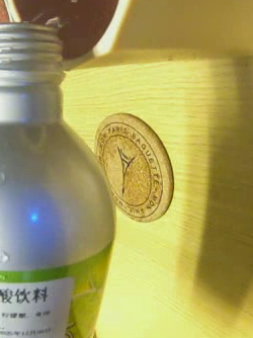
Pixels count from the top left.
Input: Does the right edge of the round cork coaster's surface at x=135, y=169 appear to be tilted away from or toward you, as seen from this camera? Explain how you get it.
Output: Normal (right, down, forward): (-0.77, 0.24, -0.58)
Result: Toward me
